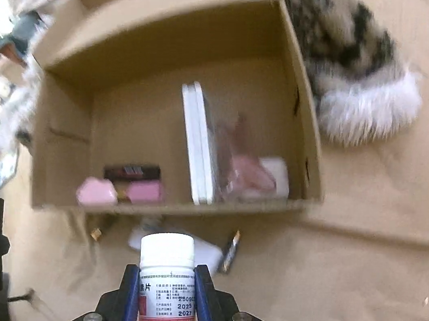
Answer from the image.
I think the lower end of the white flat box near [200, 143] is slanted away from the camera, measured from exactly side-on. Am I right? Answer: no
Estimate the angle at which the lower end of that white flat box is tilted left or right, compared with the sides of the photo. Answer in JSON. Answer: {"direction": "right", "degrees": 7}
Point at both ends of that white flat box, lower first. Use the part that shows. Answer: [206, 204] and [191, 82]
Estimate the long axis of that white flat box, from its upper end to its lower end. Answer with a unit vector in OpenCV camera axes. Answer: [0.11, 0.98, -0.19]
